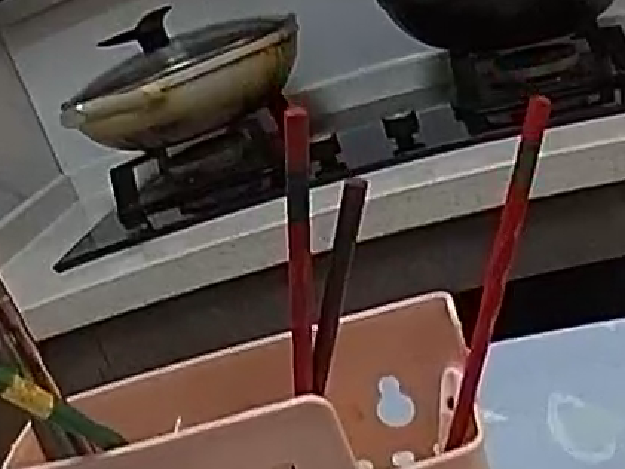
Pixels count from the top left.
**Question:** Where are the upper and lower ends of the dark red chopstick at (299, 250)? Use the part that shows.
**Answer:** (294, 105) and (303, 395)

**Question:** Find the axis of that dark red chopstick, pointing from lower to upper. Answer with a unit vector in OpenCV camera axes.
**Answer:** x=-0.02, y=-0.95, z=-0.31

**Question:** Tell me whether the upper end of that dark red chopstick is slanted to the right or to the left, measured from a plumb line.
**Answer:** to the right

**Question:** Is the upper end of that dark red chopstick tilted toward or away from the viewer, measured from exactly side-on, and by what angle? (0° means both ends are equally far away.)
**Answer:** 20 degrees toward the viewer

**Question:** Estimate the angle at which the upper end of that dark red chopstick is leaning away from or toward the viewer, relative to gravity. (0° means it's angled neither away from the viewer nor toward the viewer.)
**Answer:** 4 degrees toward the viewer

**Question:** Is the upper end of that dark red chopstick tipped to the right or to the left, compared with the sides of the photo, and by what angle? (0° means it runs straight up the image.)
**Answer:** 2 degrees to the left

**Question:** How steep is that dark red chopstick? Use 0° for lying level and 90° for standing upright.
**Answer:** 73 degrees

